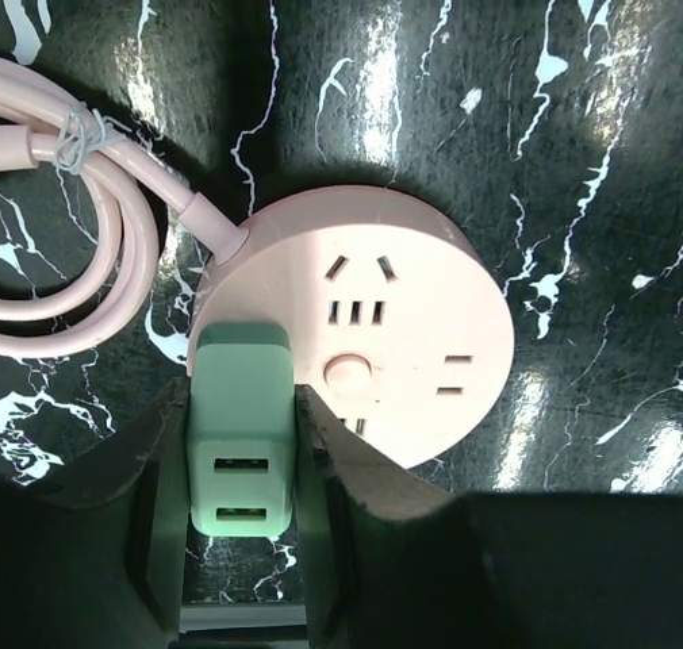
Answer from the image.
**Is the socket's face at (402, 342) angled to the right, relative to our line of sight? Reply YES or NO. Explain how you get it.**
Normal (right, down, forward): (0.12, 0.54, -0.83)
Result: YES

